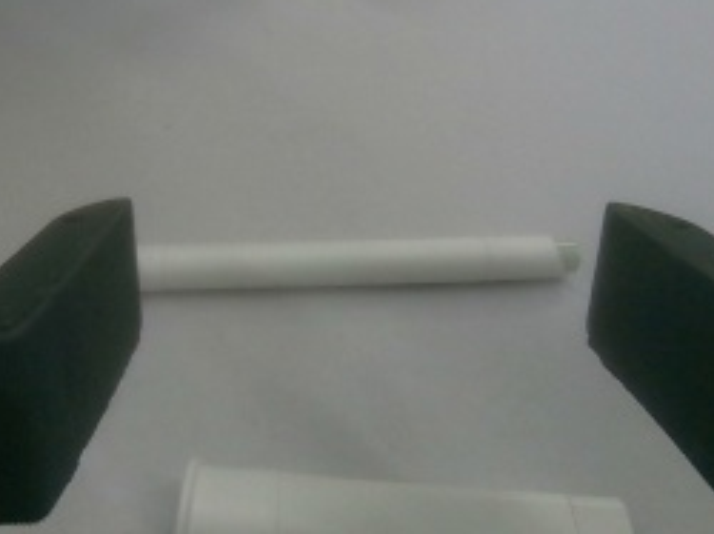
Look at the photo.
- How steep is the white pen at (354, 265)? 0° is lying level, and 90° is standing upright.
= 2°
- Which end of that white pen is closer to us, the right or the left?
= left
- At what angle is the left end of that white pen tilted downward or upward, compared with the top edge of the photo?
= 1° down
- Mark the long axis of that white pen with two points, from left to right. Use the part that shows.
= (138, 269) and (581, 260)
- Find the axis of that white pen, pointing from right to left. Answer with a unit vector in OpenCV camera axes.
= x=-0.99, y=0.02, z=-0.13
